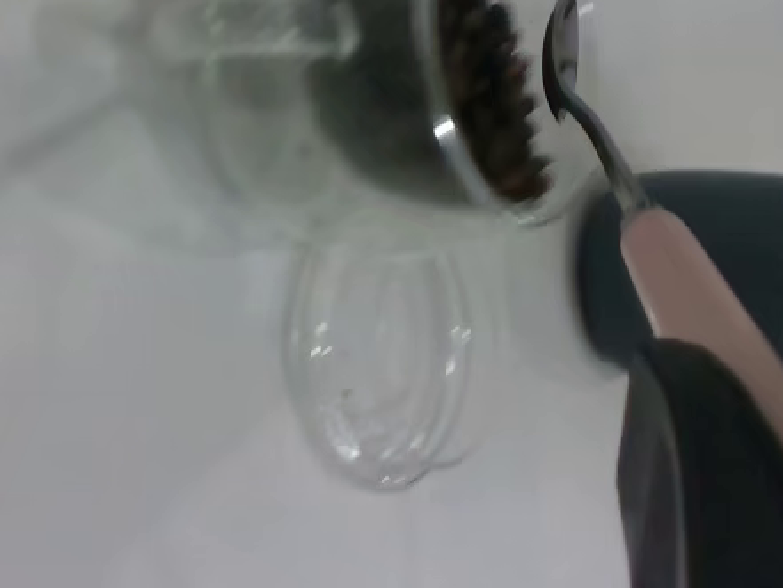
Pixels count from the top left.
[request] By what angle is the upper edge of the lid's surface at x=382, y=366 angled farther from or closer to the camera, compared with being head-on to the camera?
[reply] Closer by 4°.
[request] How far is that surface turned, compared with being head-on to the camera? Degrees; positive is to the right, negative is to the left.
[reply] 55
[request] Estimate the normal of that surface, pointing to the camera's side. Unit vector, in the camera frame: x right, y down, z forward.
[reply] (0.83, 0.00, -0.56)
